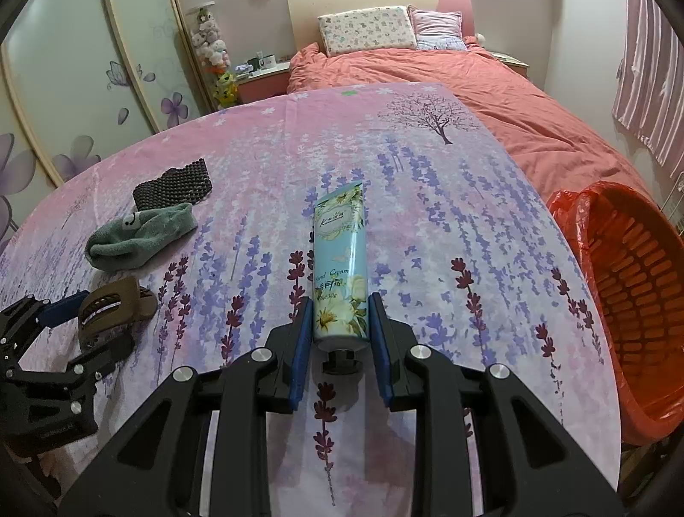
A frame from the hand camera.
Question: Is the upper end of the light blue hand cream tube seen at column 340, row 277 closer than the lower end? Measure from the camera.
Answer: No

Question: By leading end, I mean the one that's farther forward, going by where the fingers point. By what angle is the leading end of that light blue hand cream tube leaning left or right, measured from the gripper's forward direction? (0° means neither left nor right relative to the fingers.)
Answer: Left by 2 degrees

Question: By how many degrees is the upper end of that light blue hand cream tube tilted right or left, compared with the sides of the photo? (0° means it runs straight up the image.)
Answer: Left by 2 degrees

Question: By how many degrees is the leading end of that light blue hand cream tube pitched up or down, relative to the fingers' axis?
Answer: Up by 33 degrees

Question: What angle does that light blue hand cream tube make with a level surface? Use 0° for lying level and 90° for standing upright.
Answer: 3 degrees

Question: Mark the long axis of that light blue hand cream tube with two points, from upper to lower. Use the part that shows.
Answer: column 338, row 180 and column 343, row 373

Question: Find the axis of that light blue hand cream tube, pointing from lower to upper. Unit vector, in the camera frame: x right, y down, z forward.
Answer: [-0.02, -0.79, 0.62]

